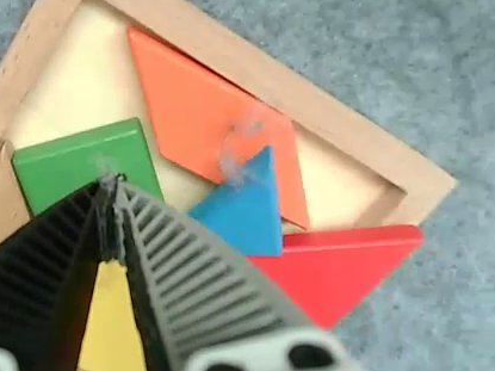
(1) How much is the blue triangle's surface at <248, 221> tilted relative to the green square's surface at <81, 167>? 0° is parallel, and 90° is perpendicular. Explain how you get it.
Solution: Normal (right, down, forward): (-0.01, 0.52, -0.86)
Other normal: (0.18, 0.48, -0.86)
Result: 11 degrees.
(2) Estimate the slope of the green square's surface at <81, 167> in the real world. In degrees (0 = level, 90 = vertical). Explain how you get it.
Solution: Normal (right, down, forward): (0.18, 0.48, -0.86)
Up: (0.19, 0.48, -0.86)
Result: 0 degrees.
